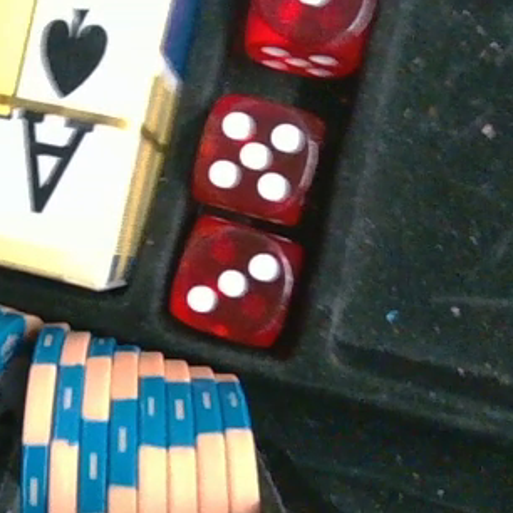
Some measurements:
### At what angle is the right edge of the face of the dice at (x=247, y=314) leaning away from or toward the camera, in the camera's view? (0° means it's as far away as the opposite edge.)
3° toward the camera

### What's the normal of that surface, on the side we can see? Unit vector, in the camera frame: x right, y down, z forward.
[-0.03, 0.07, -1.00]

